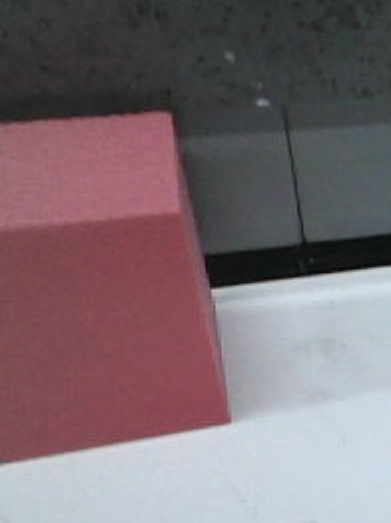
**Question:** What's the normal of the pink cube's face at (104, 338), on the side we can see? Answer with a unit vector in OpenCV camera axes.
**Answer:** x=0.04, y=0.49, z=-0.87

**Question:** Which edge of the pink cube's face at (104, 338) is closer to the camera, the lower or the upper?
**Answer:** Upper.

